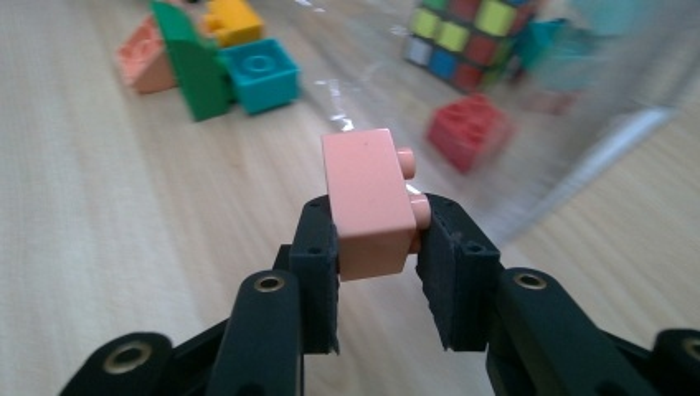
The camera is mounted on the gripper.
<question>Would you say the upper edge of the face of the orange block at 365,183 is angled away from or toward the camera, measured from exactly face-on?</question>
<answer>away from the camera</answer>
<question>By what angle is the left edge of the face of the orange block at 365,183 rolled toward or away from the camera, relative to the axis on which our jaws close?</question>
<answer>1 deg away from the camera</answer>
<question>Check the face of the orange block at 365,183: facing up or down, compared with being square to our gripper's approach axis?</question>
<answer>up</answer>
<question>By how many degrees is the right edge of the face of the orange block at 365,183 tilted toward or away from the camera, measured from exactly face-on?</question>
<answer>2 deg away from the camera</answer>
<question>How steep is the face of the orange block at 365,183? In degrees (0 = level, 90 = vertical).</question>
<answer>10 deg</answer>
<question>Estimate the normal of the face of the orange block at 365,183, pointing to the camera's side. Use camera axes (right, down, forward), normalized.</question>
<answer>x=0.00, y=-0.43, z=-0.90</answer>
